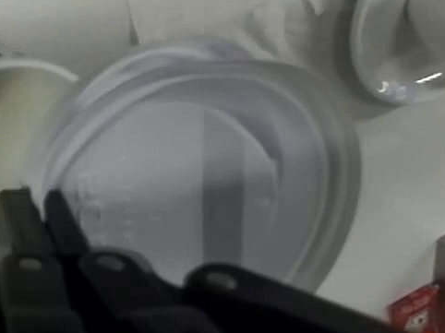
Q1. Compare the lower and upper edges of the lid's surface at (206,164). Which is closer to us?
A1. Upper

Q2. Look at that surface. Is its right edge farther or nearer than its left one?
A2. Farther

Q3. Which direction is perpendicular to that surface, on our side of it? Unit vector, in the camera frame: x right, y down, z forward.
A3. [0.44, 0.39, -0.81]

